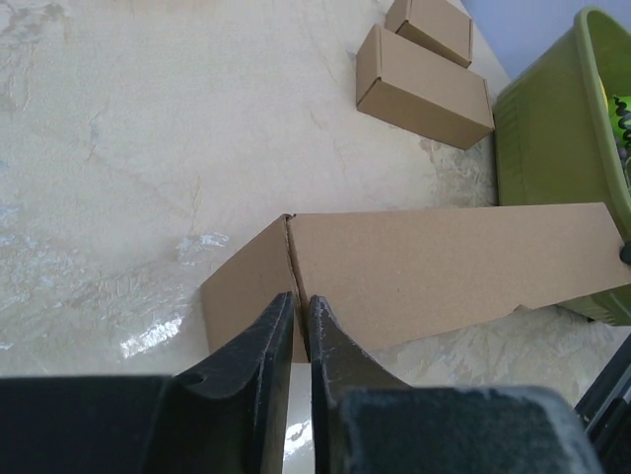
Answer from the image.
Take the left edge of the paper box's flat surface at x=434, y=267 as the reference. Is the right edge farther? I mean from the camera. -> yes
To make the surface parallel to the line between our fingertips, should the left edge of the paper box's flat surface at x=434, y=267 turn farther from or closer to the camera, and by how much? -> turn it 23° farther from the camera
